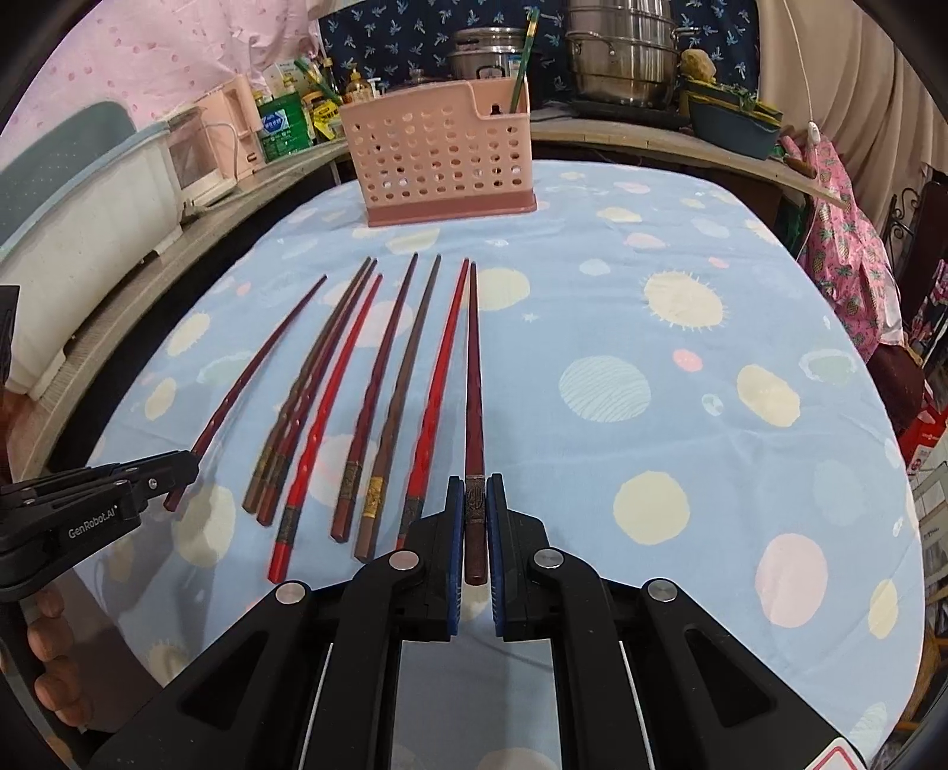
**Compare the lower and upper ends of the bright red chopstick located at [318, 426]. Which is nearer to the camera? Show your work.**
Ends: upper [381, 274]; lower [274, 583]
Axis, lower to upper (right, down, forward): x=0.06, y=-0.75, z=0.66
Result: Lower

